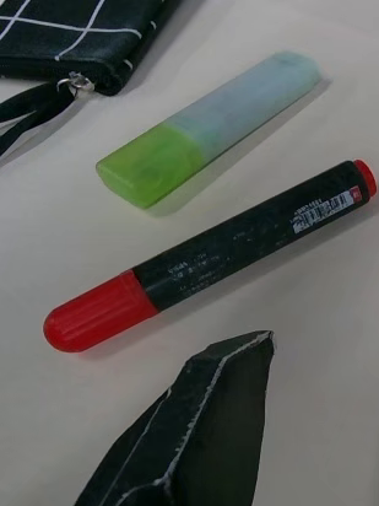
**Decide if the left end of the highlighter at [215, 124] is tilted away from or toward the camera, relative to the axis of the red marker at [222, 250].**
Toward the camera.

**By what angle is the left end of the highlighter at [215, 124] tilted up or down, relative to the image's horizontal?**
Down by 34 degrees.

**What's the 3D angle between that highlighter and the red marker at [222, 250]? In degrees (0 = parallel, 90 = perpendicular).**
21 degrees.

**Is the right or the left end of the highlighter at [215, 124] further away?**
The right end.

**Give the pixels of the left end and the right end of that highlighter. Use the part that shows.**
[114, 193] and [313, 58]

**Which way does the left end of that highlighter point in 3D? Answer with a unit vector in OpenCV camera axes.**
(-0.71, 0.63, -0.31)

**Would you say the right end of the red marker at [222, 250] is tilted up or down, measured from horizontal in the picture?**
Up.

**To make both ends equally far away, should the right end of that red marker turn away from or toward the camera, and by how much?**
Turn it toward the camera by 4 degrees.

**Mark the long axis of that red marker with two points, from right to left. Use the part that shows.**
[372, 172] and [48, 342]

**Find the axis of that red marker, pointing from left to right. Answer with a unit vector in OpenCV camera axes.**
(0.87, -0.49, 0.01)

